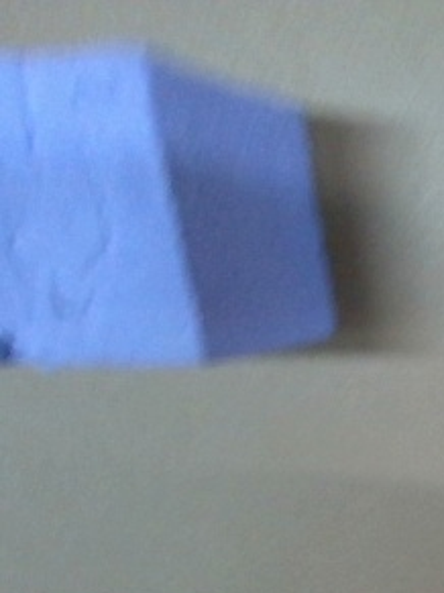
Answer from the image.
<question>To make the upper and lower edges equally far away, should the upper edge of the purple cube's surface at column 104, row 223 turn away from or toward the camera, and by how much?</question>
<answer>Turn it away from the camera by 3°.</answer>
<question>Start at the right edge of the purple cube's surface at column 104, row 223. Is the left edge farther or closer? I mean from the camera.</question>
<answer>Farther.</answer>
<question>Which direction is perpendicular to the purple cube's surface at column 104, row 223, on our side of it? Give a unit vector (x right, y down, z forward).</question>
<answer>[-0.56, 0.10, -0.82]</answer>
